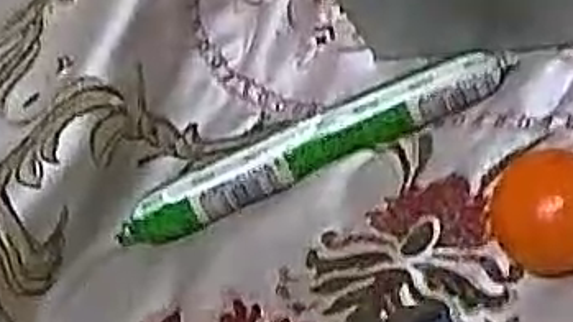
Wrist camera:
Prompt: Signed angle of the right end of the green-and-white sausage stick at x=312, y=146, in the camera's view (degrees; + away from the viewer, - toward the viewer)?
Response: -4

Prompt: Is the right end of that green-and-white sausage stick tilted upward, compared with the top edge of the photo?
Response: Yep.

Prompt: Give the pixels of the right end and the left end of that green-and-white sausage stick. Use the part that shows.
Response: x=510, y=59 and x=117, y=235

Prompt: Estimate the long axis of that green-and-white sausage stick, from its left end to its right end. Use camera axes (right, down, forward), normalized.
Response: (0.91, -0.40, -0.10)

